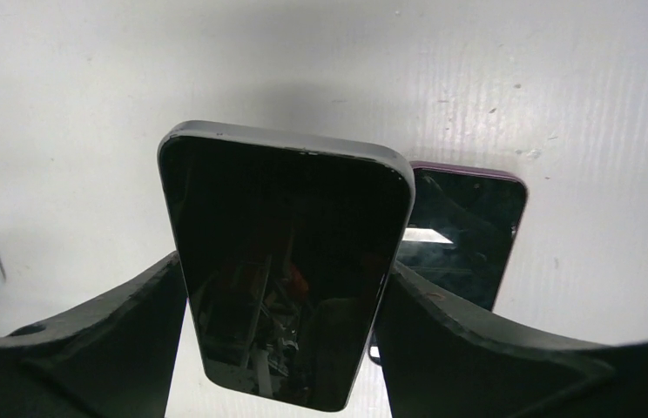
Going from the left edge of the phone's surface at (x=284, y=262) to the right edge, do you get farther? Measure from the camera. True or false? false
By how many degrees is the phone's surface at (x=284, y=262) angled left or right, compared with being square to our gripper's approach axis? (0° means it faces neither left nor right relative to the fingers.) left by 9 degrees
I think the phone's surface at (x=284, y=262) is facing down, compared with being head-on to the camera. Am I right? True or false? true
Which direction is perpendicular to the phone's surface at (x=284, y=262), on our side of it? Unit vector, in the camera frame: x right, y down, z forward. [-0.08, 0.60, -0.80]
